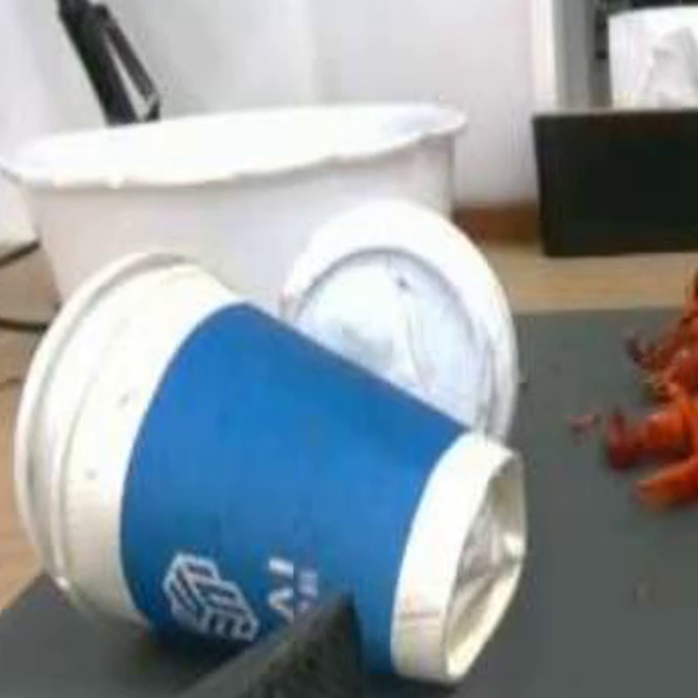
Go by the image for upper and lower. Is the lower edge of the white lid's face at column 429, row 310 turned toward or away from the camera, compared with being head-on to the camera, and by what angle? Toward the camera by 3°.
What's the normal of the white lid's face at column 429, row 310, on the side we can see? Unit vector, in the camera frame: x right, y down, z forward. (-0.14, -0.02, -0.99)
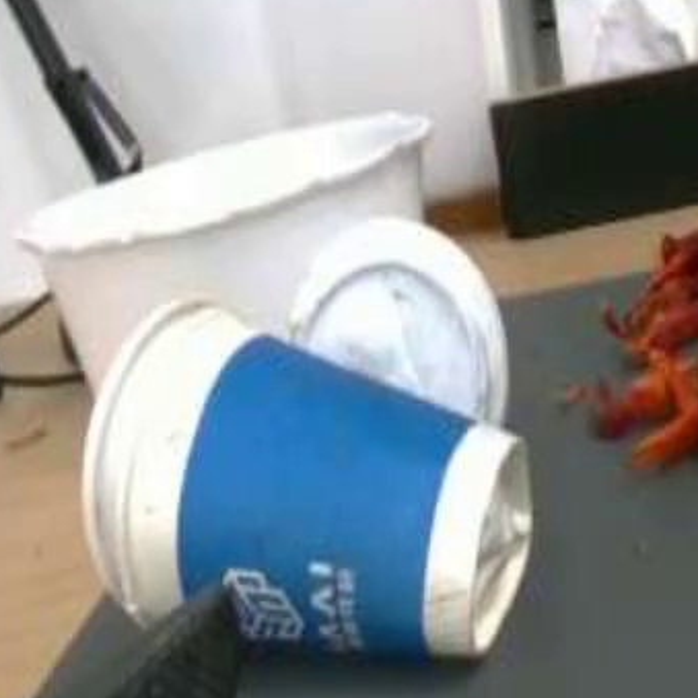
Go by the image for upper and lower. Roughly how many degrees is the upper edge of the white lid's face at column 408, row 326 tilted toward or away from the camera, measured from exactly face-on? Toward the camera by 1°.
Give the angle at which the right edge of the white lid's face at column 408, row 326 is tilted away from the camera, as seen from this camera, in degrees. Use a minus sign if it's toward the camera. -4
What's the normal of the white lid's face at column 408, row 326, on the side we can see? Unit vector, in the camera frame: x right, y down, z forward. (-0.13, 0.03, -0.99)
